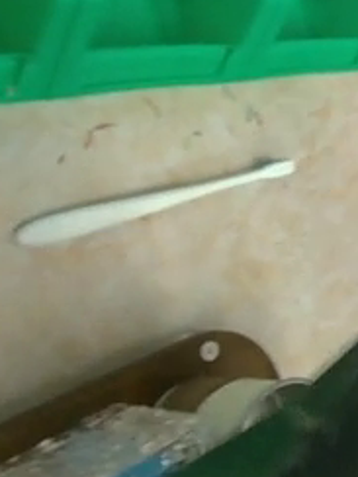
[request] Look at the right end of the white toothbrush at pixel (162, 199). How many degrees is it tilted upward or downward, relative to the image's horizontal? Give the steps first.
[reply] Ends: right (294, 164); left (14, 238)
Result: upward by 15 degrees
